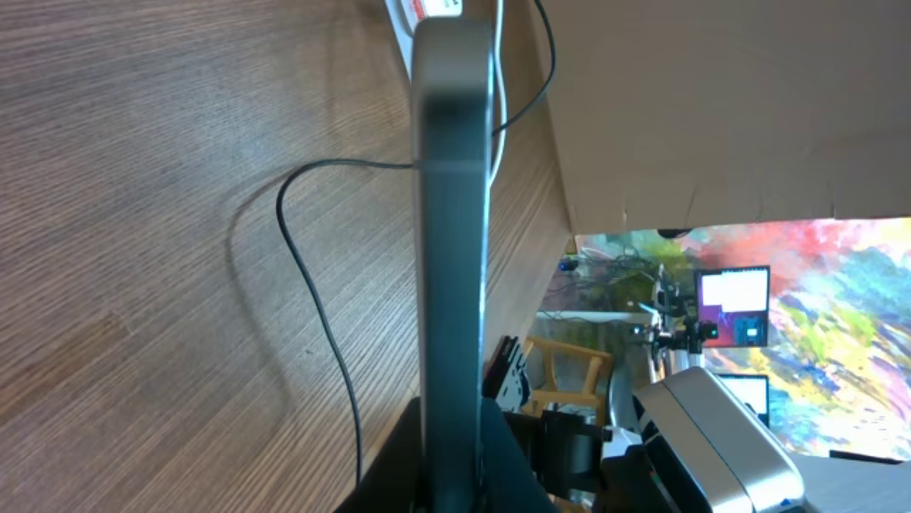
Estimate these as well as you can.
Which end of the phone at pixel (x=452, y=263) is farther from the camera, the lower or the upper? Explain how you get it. Ends: lower (x=448, y=512); upper (x=457, y=17)
Axis, upper to lower (right, down, forward): x=-0.02, y=0.92, z=0.38
Result: Lower.
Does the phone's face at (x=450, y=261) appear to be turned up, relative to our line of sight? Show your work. Normal (right, down, forward): x=0.07, y=0.39, z=-0.92
Result: No.
